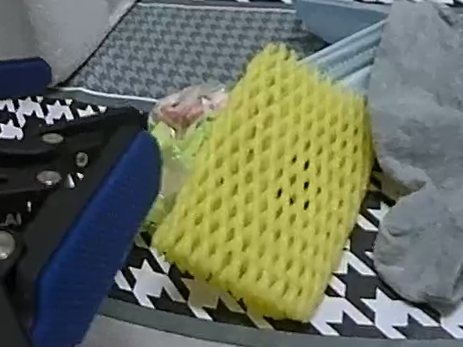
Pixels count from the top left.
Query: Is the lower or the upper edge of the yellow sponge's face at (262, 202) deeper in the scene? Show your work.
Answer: Normal (right, down, forward): (0.21, -0.41, -0.89)
Result: upper
